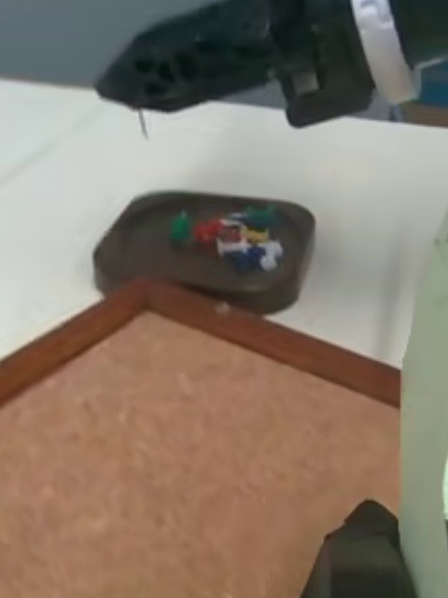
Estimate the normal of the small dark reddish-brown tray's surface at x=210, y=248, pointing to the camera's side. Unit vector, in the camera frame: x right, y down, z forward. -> (-0.02, -0.86, -0.52)
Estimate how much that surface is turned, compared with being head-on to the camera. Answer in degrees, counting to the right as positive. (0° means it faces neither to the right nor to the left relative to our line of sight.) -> -3
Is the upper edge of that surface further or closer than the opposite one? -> Further
